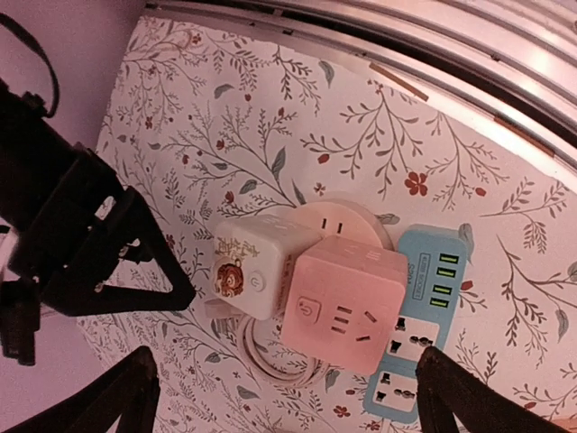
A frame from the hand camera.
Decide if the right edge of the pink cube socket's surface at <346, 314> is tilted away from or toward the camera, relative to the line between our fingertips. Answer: toward
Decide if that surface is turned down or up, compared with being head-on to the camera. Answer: down
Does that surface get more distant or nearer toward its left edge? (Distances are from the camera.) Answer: more distant
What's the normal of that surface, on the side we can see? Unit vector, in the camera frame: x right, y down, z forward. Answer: x=-0.38, y=0.11, z=-0.92
